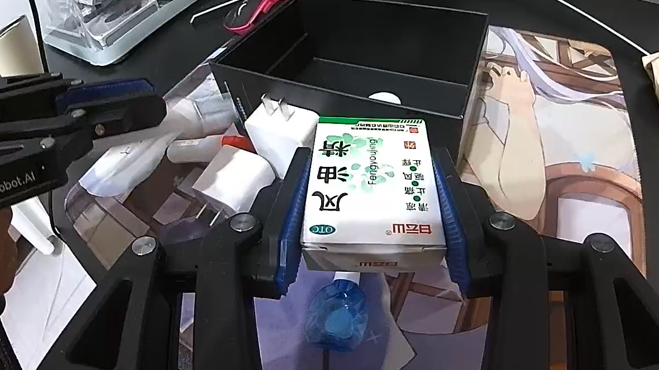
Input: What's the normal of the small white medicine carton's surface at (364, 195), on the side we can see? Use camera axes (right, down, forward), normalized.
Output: x=-0.04, y=-0.60, z=-0.80
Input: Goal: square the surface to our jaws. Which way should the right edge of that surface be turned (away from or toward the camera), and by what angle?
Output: Turn it 2 degrees toward the camera.
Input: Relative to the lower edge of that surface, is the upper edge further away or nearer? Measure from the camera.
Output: Further away.
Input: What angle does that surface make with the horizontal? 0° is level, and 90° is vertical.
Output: 8 degrees.
